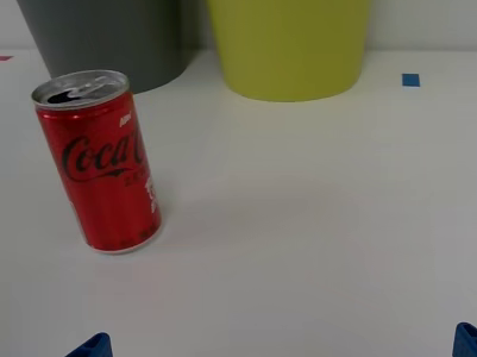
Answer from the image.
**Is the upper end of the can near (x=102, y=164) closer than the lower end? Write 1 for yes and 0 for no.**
1

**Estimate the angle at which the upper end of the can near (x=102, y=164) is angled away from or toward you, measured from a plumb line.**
2 degrees away from me

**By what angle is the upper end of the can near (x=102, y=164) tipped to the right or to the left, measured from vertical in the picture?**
18 degrees to the left

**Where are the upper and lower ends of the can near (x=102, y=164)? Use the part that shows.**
(x=72, y=73) and (x=131, y=249)

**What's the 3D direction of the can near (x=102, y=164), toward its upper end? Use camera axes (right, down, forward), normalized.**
(-0.12, -0.85, -0.51)

